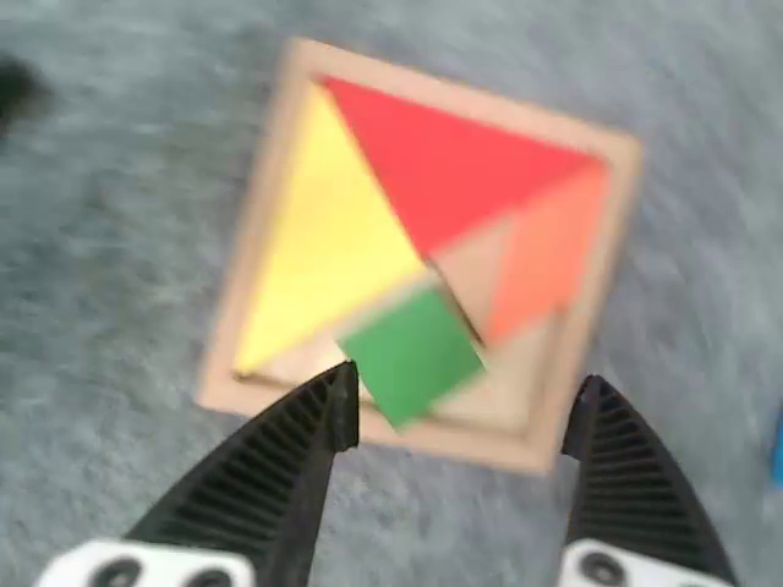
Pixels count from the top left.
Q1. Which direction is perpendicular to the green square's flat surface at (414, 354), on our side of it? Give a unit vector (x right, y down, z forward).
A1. [0.07, 0.13, -0.99]

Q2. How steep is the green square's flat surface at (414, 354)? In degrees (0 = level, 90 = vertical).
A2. 1 degree

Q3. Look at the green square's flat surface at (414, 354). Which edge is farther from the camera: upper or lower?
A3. lower

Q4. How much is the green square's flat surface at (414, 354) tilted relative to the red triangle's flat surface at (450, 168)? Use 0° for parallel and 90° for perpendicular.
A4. 2 degrees

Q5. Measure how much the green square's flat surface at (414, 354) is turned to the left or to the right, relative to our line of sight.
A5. right by 6 degrees

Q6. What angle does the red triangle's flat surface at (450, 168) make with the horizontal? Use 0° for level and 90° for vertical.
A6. 1 degree

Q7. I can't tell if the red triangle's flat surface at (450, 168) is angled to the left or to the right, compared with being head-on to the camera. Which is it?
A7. right

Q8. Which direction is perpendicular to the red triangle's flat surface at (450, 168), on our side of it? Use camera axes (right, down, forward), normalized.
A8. [0.08, 0.09, -0.99]

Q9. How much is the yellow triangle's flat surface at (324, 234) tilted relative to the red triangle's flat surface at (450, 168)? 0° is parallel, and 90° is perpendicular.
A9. 3 degrees

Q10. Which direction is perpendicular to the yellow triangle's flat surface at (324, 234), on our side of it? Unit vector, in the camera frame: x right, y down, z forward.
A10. [0.08, 0.15, -0.99]

